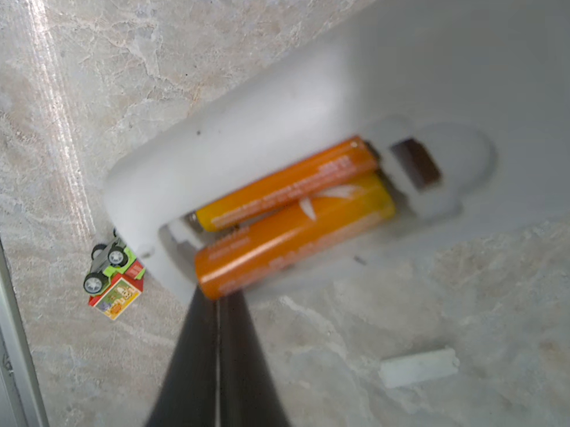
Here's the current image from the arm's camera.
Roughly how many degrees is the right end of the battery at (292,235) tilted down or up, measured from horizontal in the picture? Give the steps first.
Ends: right (387,191); left (198,279)
Result: Up by 25°
